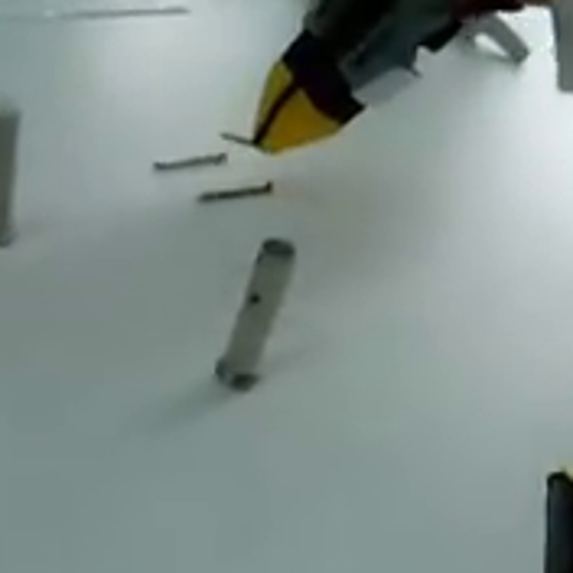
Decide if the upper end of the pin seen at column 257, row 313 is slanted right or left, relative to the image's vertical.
right
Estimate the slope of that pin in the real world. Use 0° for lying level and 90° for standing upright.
89°
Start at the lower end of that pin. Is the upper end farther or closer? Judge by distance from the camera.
closer
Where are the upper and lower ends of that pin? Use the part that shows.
column 283, row 239 and column 231, row 387
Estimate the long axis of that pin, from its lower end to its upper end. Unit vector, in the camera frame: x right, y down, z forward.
x=0.28, y=-0.78, z=-0.55
